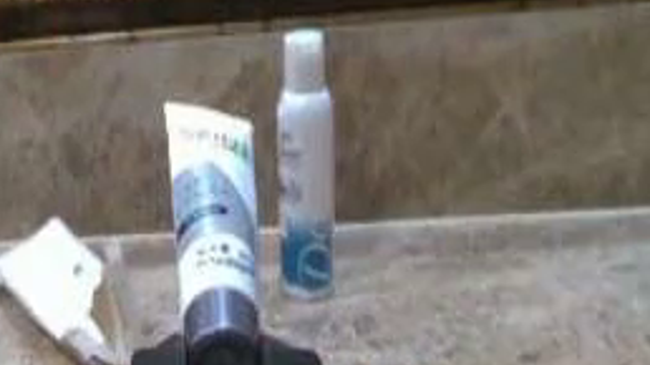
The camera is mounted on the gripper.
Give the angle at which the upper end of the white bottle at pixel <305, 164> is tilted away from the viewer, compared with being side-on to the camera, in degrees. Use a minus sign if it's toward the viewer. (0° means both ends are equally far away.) -14
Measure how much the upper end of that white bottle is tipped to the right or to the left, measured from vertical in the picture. To the left by 1 degree
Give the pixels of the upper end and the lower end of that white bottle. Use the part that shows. <303, 31> and <308, 298>
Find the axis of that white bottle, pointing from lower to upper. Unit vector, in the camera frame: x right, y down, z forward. x=-0.01, y=-0.97, z=-0.25
